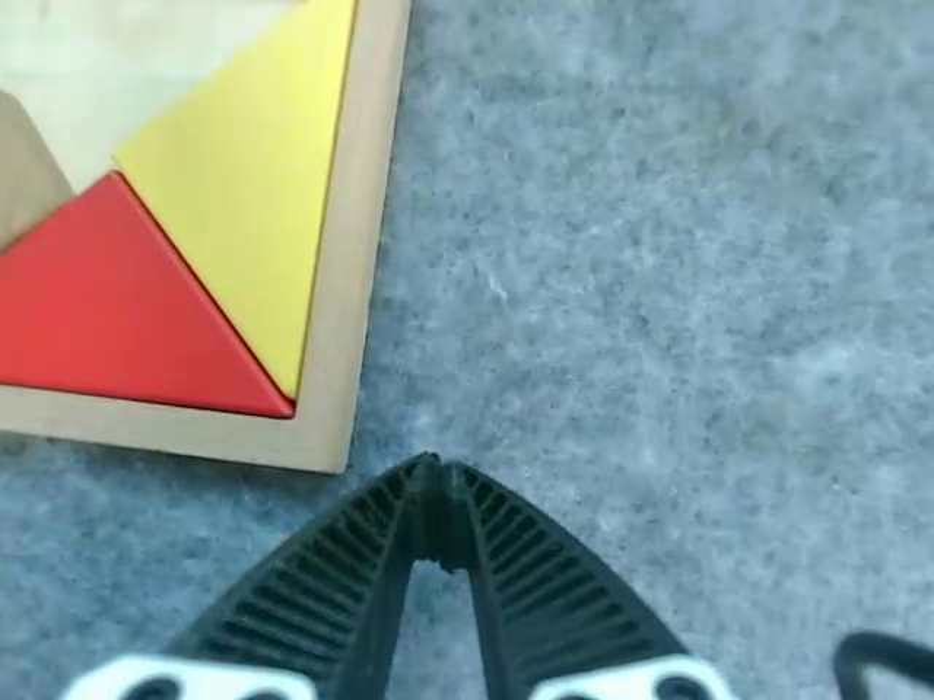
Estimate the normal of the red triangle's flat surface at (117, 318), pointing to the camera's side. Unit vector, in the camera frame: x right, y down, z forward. [-0.11, -0.13, -0.99]
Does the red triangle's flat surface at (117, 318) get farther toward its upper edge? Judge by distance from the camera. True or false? True
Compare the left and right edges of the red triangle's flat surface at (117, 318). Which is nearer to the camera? The right edge
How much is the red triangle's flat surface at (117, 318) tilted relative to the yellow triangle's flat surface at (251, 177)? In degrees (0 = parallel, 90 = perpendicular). 1 deg
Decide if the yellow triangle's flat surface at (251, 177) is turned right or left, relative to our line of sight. Left
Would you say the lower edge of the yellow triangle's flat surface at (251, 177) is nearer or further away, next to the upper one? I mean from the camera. Nearer
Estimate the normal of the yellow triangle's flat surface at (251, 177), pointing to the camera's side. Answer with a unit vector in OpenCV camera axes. [-0.09, -0.13, -0.99]
